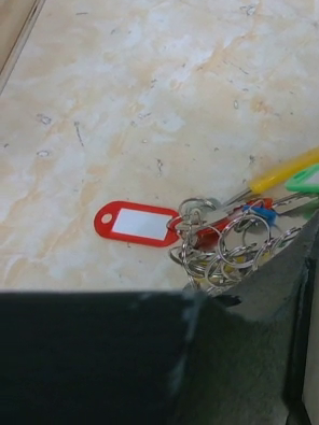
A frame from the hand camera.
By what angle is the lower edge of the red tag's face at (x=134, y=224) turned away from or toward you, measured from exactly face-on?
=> Toward me by 22 degrees.
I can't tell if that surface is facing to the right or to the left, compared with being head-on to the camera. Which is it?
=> To the left.
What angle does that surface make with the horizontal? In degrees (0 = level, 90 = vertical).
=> 0 degrees.
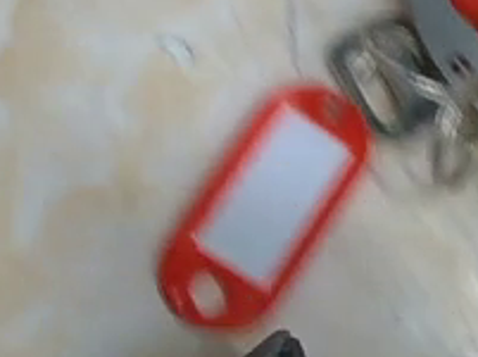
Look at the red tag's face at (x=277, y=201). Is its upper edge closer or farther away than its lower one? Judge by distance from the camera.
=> Farther away.
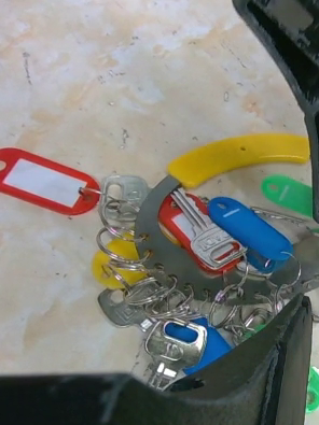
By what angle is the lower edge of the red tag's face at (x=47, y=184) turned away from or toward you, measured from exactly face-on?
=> Toward me by 27 degrees.
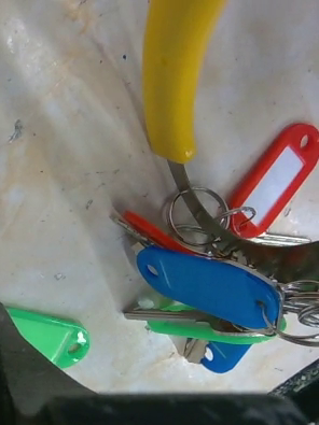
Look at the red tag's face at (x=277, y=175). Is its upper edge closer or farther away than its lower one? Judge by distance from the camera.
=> Closer.
